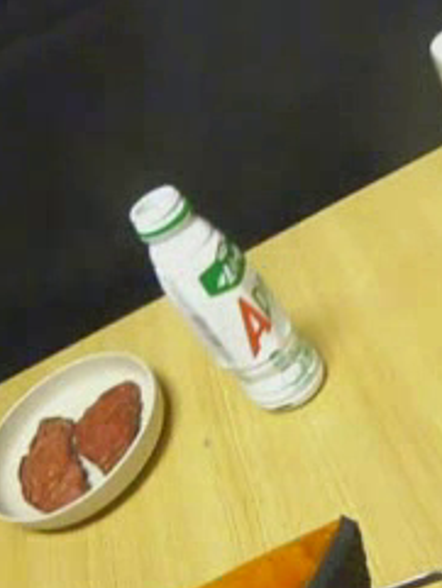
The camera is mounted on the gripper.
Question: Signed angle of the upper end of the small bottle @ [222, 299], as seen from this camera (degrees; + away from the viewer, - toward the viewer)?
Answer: -24

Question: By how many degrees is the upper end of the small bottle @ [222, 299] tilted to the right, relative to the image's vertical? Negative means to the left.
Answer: -37

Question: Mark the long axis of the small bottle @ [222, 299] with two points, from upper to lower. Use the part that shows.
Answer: [145, 192] and [305, 403]

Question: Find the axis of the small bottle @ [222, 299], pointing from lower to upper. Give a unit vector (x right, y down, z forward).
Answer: (-0.52, -0.77, -0.38)

